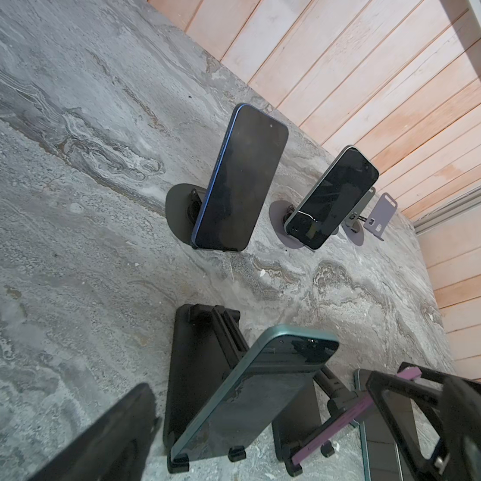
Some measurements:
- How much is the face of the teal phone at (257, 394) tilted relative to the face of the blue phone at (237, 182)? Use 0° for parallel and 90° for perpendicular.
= 18°
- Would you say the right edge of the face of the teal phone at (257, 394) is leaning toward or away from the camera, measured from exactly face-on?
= away
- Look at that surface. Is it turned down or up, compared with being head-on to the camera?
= down
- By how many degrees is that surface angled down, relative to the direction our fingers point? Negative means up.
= 12
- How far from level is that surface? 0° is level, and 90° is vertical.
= 65°
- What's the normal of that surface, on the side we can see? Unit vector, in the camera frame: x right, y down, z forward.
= x=0.20, y=0.61, z=-0.76
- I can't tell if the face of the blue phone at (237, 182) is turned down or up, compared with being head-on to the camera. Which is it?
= down
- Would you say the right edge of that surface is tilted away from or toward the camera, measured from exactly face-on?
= away
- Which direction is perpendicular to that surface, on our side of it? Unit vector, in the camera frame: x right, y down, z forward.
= x=0.46, y=0.45, z=-0.77
